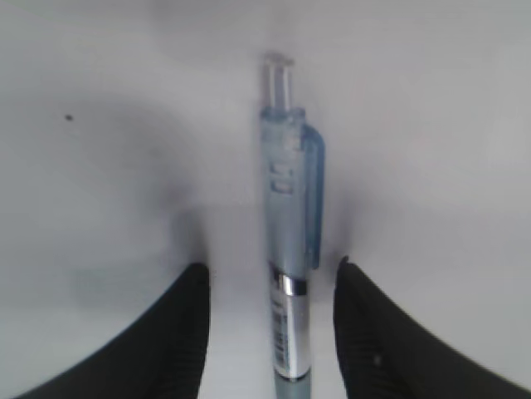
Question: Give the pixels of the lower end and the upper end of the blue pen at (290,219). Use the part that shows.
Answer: (292,398) and (288,54)

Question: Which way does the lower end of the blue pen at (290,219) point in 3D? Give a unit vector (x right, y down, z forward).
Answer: x=0.04, y=0.90, z=0.42

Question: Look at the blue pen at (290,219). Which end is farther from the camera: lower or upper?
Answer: The lower end.

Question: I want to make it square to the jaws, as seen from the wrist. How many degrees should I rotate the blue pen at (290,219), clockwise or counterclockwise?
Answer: Turn it 2° clockwise.

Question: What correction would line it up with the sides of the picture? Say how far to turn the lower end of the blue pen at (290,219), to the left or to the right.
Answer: Turn it 1° to the left.

